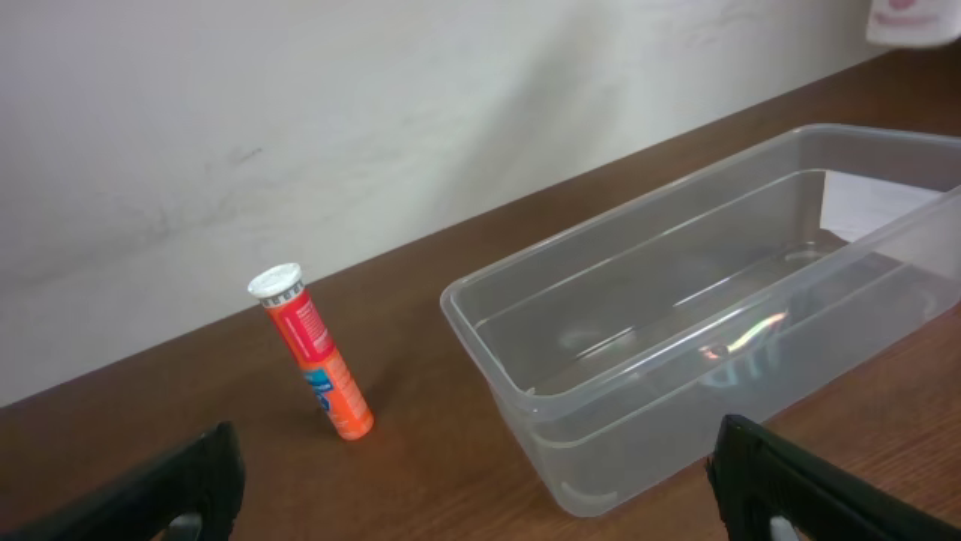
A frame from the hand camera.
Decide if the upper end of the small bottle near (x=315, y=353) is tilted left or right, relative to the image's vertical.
Left
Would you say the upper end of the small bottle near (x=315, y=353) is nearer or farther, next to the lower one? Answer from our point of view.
Nearer
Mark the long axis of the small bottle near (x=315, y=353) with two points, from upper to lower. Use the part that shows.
(x=269, y=269) and (x=361, y=436)
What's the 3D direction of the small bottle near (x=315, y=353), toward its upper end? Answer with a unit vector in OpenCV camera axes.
x=-0.24, y=-0.83, z=-0.50
